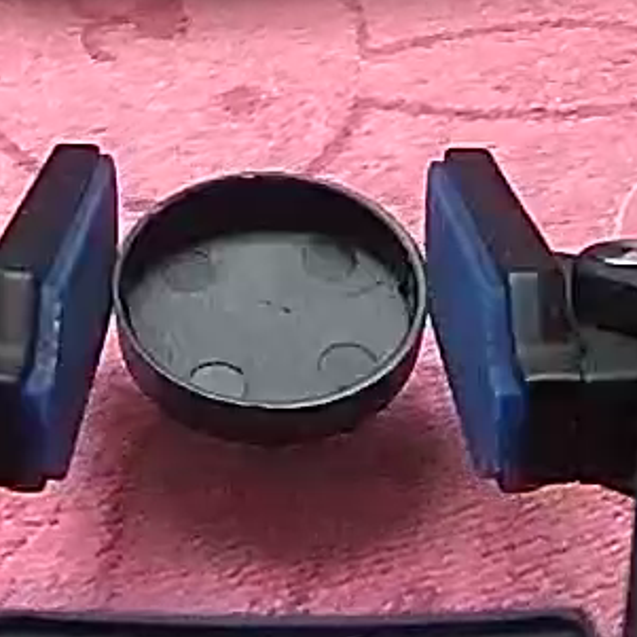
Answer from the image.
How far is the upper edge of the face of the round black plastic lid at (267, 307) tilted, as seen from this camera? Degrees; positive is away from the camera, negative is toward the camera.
23
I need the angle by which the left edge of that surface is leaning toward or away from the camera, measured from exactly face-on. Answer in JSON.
{"direction": "none", "degrees": 0}
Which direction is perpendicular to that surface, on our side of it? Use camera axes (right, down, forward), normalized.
[0.02, -0.38, -0.92]
